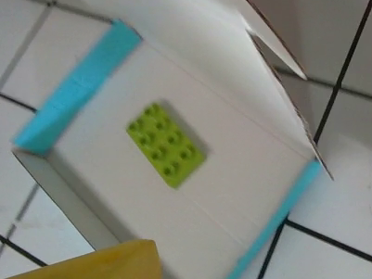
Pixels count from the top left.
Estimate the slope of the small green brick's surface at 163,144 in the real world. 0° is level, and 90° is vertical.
2°
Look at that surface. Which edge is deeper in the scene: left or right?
left
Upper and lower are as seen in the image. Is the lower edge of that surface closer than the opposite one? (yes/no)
yes
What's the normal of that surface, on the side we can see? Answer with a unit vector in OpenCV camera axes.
x=-0.42, y=-0.29, z=-0.86
